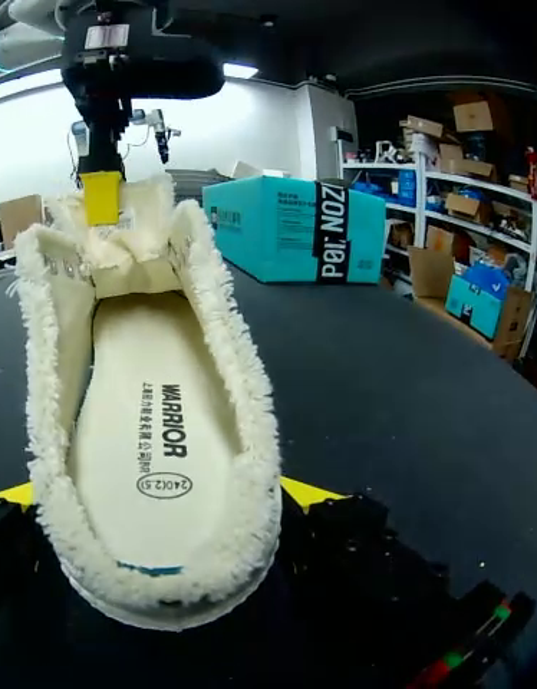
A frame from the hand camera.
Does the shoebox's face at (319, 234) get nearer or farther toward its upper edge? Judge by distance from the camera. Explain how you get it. Normal (right, down, forward): x=0.38, y=0.46, z=-0.80
Result: nearer
